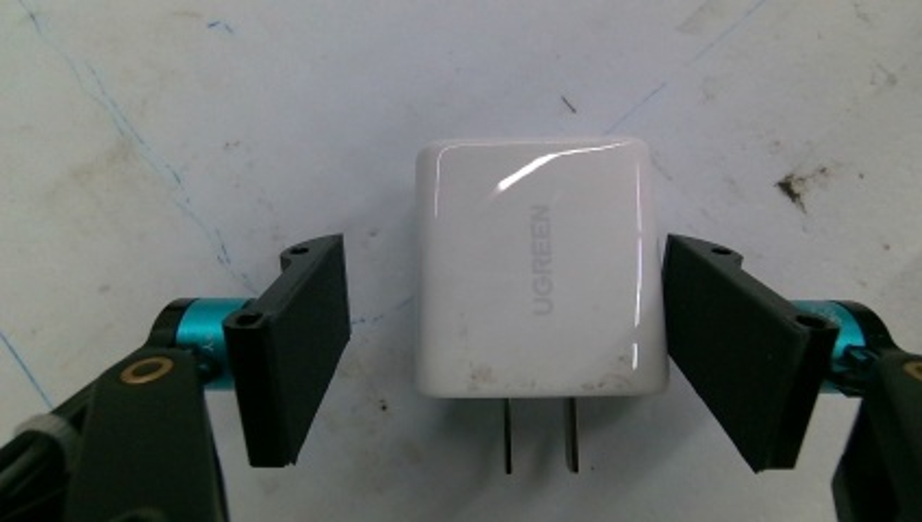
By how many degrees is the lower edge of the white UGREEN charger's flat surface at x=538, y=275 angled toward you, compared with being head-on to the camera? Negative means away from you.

8

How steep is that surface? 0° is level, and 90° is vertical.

0 degrees

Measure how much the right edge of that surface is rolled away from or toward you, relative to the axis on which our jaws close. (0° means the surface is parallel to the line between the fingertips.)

toward me by 2 degrees

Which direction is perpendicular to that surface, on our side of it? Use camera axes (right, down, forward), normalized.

[-0.04, -0.17, -0.98]

